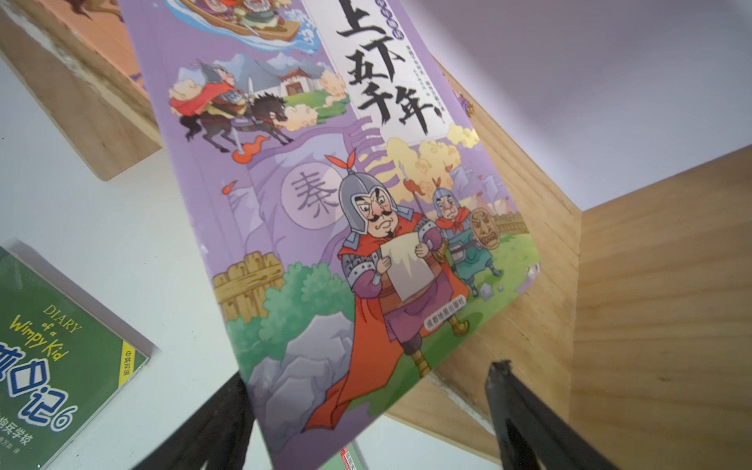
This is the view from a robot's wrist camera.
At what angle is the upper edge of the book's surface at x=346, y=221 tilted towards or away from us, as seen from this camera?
21 degrees away from us

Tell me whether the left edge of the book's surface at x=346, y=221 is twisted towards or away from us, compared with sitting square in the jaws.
towards us

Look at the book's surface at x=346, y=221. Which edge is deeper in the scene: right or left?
the right edge

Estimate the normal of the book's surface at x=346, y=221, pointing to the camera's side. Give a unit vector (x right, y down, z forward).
[0.45, -0.29, -0.84]

